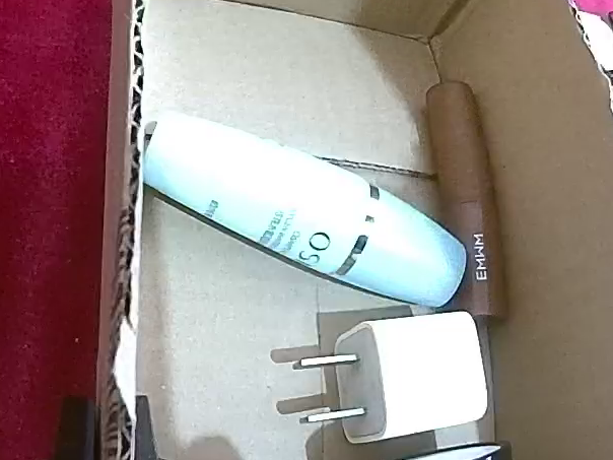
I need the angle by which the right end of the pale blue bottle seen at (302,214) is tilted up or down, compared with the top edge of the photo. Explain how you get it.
Ends: right (460,285); left (141,147)
Result: 23 degrees down
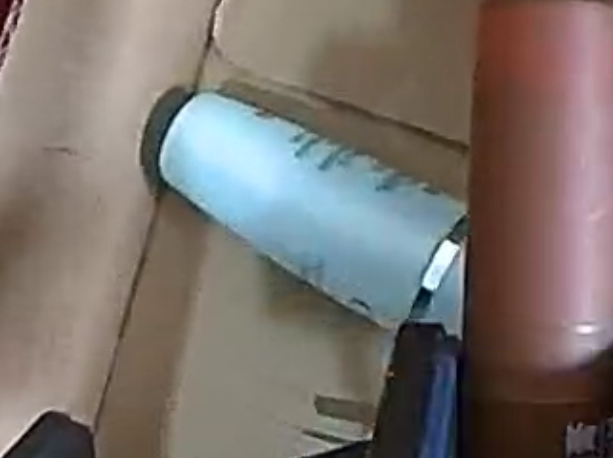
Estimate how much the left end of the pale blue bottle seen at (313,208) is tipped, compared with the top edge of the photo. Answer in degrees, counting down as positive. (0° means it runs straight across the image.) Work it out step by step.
Ends: left (152,117); right (477,295)
Result: -29
